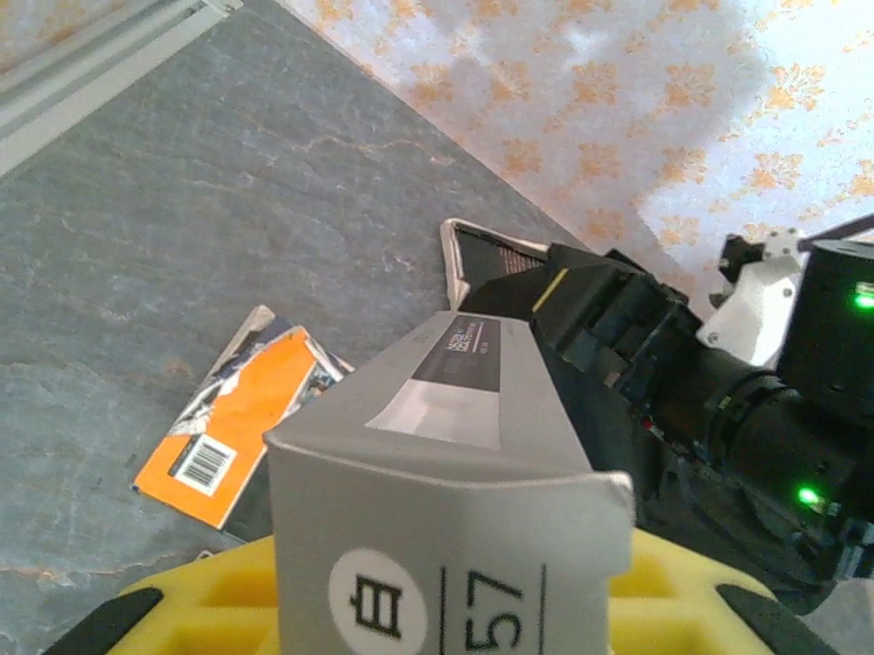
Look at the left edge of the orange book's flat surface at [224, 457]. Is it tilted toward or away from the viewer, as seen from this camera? Toward.
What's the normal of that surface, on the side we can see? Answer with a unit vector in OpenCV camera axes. (0.48, -0.32, -0.81)
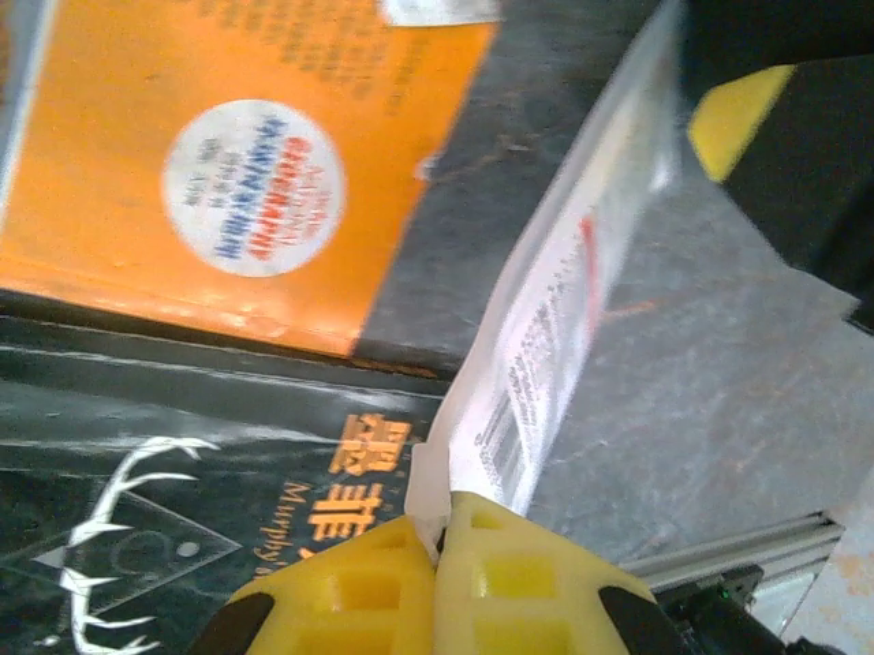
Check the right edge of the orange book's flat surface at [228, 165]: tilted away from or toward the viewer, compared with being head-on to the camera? Away.
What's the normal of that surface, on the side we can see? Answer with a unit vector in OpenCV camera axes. (0.50, 0.41, -0.76)
